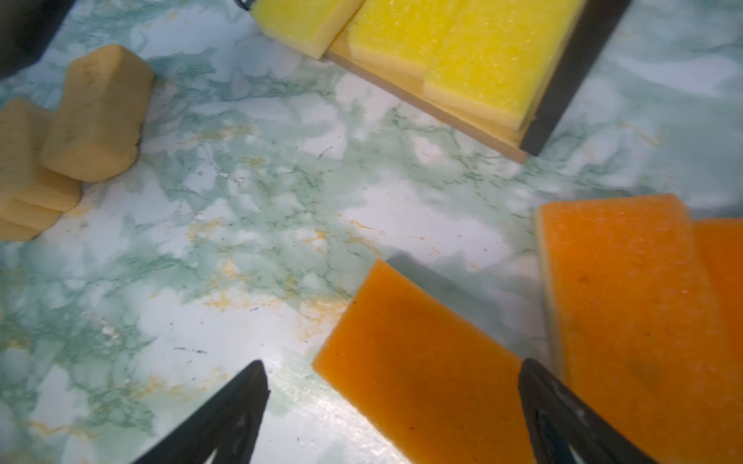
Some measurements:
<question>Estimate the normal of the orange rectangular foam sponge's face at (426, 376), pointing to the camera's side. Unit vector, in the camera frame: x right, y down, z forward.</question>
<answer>(-0.24, -0.24, -0.94)</answer>
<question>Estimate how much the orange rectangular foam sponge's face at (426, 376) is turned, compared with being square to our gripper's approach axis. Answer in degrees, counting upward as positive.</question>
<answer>42</answer>
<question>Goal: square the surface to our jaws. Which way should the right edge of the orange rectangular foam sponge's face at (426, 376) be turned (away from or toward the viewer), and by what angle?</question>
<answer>Turn it away from the viewer by 10 degrees.</answer>
